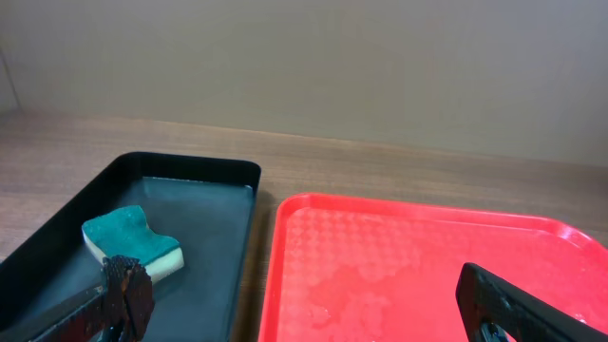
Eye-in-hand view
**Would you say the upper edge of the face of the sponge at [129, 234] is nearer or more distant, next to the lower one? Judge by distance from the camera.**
more distant

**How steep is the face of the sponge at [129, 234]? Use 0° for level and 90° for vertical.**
3°

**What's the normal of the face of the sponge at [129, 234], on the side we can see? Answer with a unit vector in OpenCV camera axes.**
(0.08, -0.86, -0.51)

